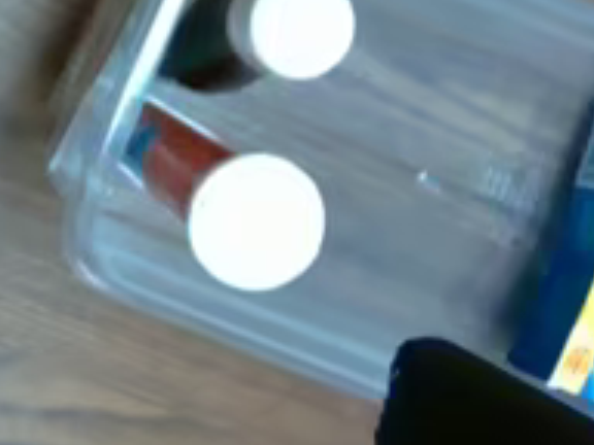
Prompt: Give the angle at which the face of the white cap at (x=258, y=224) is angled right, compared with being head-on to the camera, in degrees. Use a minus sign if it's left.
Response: 19

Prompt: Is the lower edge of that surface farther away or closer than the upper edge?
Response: Farther away

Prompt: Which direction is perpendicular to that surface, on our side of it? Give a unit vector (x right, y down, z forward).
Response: x=0.35, y=0.25, z=-0.90

